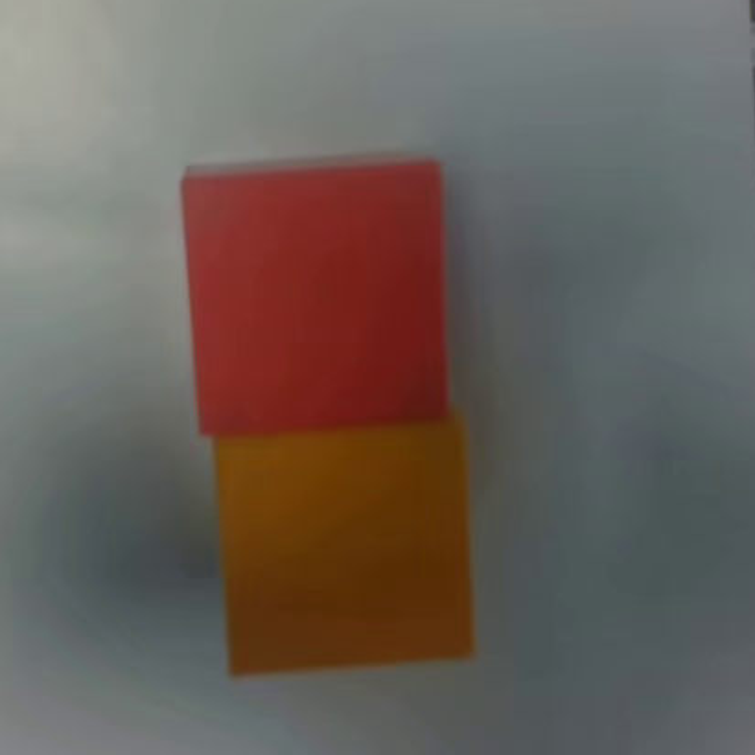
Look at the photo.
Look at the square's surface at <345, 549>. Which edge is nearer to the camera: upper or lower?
upper
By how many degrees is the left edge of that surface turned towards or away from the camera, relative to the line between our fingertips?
towards by 2°
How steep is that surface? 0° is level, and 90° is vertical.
7°
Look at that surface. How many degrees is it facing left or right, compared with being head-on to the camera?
right by 6°
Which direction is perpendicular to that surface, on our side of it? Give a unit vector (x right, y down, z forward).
[0.13, 0.11, -0.99]
